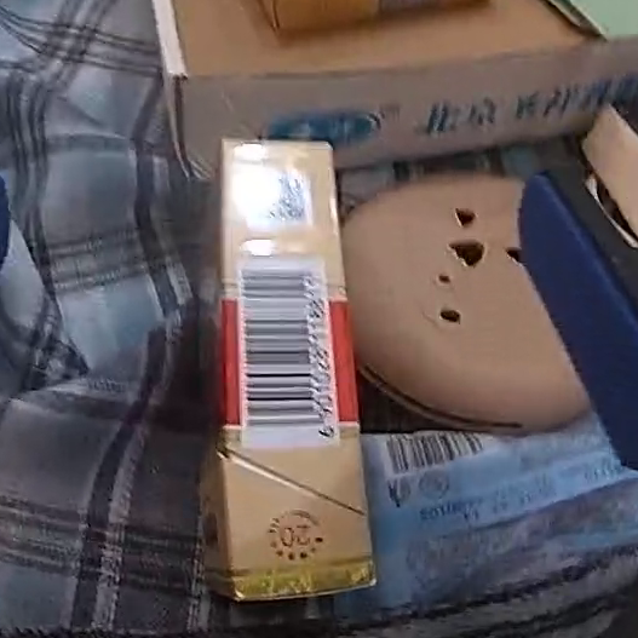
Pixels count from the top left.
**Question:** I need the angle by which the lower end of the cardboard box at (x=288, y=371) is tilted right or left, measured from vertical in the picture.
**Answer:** right by 4 degrees

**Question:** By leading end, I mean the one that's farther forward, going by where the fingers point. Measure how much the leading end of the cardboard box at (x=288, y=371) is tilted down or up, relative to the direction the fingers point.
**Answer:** up by 29 degrees

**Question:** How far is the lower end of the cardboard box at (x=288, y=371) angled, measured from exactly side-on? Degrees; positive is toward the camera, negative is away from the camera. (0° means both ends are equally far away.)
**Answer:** 16

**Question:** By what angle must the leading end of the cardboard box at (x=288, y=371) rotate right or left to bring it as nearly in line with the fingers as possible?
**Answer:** turn it right by 2 degrees

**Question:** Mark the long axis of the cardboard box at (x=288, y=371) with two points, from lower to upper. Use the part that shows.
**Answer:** (x=302, y=598) and (x=273, y=139)

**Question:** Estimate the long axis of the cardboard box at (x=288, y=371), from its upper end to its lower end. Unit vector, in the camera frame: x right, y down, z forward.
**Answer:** [0.08, 0.94, -0.32]

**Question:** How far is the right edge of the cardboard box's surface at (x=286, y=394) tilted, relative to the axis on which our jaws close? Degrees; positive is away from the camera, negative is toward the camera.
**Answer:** 8

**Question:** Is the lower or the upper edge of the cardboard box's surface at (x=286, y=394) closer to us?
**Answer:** lower

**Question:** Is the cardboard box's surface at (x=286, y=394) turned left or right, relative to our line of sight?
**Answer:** right

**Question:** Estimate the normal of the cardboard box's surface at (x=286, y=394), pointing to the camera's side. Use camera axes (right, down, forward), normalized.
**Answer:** [0.21, -0.33, -0.92]

